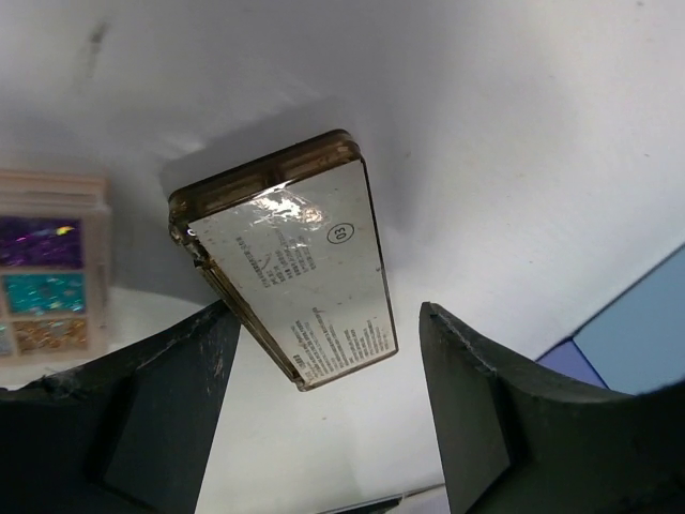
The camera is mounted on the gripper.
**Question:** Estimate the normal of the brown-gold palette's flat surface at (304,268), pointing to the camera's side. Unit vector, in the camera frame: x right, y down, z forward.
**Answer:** x=0.35, y=0.69, z=-0.63

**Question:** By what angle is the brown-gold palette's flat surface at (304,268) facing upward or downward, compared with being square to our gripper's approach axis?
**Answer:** up by 2°

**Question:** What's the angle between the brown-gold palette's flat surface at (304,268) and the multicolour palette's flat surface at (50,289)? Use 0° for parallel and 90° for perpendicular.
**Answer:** 4°

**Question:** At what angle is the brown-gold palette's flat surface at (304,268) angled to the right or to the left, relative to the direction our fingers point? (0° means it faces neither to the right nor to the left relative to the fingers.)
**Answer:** right by 21°

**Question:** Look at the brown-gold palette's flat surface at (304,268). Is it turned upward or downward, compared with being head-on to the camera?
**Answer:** down

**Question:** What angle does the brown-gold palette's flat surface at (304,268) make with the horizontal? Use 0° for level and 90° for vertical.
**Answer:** 3°

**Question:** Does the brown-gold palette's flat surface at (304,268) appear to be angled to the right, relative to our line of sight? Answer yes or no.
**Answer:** yes

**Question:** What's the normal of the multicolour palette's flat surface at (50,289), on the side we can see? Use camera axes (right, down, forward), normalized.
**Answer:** x=0.32, y=0.74, z=-0.59

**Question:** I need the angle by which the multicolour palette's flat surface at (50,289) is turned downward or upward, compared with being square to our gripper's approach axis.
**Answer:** down by 1°

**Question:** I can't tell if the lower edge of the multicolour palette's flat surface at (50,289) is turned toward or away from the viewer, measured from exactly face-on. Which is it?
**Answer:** away

